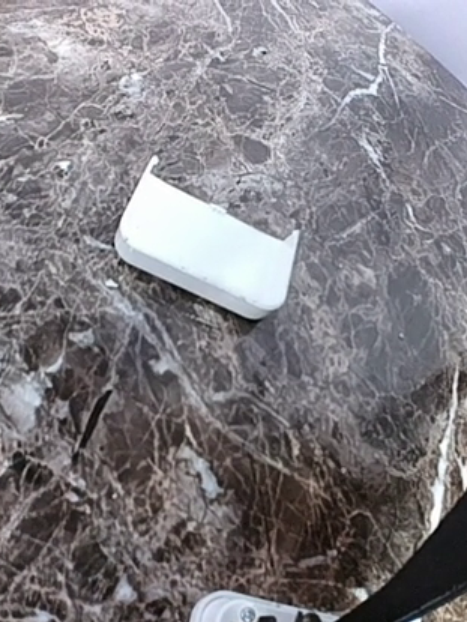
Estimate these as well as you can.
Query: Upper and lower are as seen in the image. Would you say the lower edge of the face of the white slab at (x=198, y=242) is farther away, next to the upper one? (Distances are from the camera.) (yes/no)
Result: no
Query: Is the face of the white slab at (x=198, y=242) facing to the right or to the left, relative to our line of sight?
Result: right
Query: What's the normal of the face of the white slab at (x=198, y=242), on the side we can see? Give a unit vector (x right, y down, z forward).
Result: (0.52, -0.55, -0.65)
